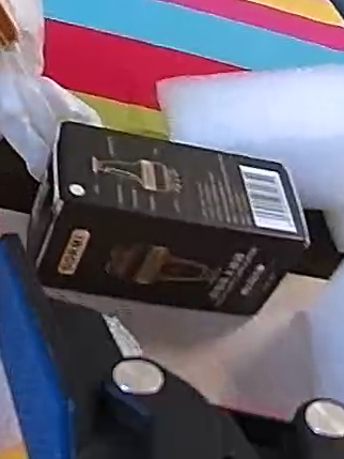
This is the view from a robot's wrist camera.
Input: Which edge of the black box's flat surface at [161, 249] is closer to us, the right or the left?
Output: left
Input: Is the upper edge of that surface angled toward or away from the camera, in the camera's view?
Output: toward
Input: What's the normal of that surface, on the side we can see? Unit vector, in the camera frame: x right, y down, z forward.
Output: (0.13, 0.68, -0.72)
